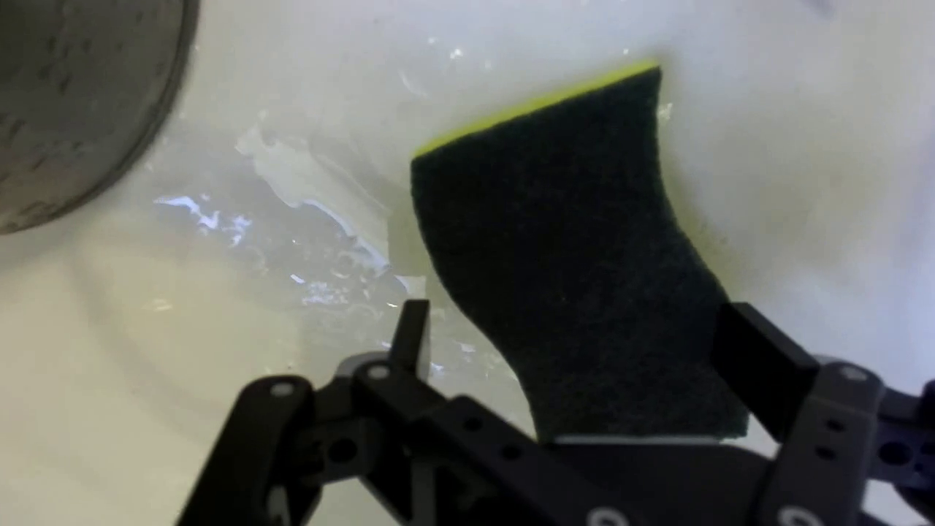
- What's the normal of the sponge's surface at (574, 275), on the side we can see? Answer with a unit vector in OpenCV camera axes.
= x=-0.07, y=0.30, z=-0.95
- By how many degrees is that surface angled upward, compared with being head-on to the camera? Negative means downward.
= -19
